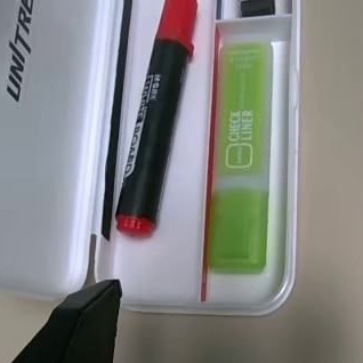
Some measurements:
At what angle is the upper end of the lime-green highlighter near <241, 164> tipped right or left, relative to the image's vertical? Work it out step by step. Ends: upper <243, 42>; lower <239, 273>
Result: Right by 1°.
